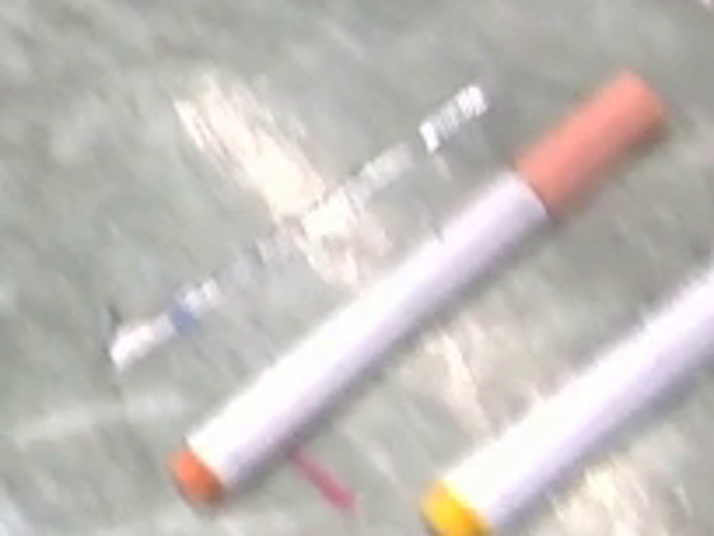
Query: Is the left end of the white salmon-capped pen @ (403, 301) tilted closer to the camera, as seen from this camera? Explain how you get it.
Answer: Ends: left (182, 490); right (652, 88)
Axis, right to left (right, down, forward): [-0.71, 0.69, -0.17]
Result: Yes
